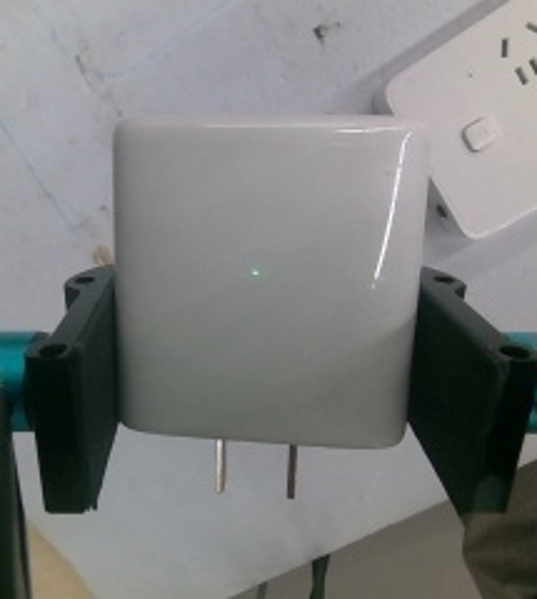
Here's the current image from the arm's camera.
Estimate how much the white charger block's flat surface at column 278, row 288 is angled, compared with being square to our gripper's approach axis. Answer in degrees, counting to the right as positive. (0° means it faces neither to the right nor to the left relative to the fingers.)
-6
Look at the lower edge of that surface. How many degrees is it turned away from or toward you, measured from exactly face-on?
Away from me by 10°.
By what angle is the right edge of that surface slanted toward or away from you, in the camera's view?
Away from me by 1°.
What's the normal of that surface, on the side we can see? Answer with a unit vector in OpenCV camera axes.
[0.00, 0.20, -0.98]
